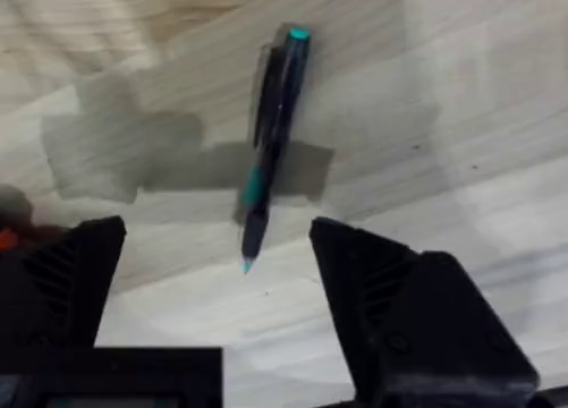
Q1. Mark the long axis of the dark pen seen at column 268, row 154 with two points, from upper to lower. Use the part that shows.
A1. column 294, row 26 and column 244, row 272

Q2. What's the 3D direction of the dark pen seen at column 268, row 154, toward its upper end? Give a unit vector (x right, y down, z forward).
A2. (0.19, -0.74, -0.64)

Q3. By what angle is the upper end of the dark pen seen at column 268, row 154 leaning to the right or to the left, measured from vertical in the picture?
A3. 11 degrees right

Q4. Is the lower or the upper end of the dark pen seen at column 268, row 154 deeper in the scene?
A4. Lower

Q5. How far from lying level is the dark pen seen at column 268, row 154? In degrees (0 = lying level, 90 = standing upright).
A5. 0 degrees

